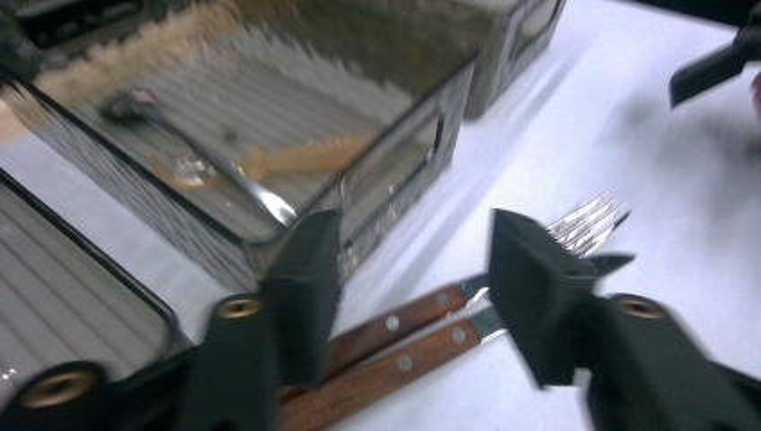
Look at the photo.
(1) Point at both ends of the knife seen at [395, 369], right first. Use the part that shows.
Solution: [499, 318] and [283, 424]
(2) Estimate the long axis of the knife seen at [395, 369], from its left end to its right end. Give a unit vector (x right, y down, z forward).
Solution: [0.90, -0.32, 0.31]
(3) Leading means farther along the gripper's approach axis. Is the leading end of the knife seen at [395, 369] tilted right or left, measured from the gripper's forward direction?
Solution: right
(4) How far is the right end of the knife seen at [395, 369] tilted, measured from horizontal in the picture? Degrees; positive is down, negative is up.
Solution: -26
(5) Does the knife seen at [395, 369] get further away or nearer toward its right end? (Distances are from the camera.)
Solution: further away
